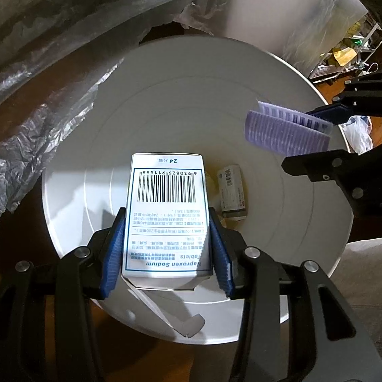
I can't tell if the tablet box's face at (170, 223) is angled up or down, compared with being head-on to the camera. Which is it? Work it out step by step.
Normal (right, down, forward): [0.13, -0.45, -0.88]
Result: up
